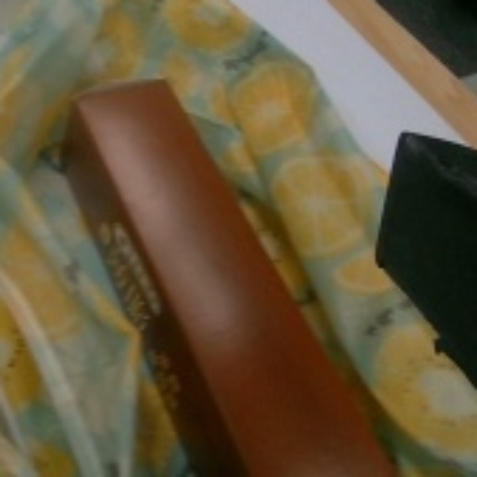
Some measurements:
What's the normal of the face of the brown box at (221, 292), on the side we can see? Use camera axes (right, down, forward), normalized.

(0.35, -0.45, -0.82)

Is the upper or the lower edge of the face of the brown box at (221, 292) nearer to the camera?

Lower

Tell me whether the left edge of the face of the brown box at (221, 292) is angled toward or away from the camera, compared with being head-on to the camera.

Toward

